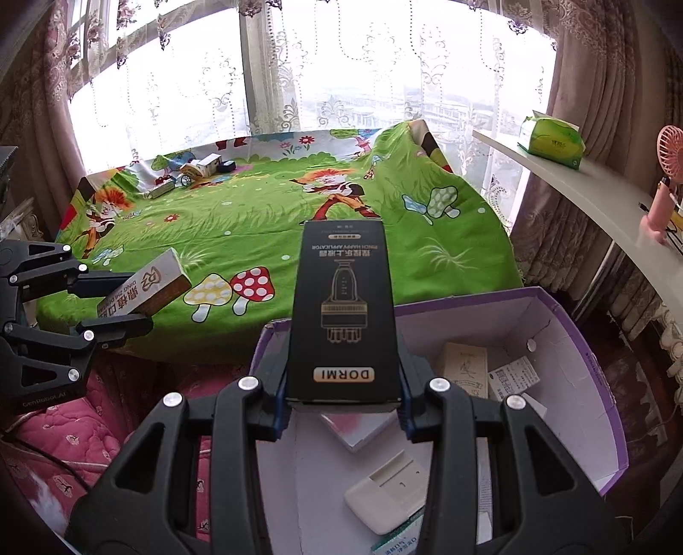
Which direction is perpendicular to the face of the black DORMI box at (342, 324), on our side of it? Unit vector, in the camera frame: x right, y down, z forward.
[-0.04, -0.56, -0.83]
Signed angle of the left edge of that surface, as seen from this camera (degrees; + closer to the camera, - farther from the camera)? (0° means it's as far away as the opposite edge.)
-2
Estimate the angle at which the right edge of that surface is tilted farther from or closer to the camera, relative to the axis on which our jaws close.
2° closer.
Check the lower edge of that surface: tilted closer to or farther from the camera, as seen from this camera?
Closer.
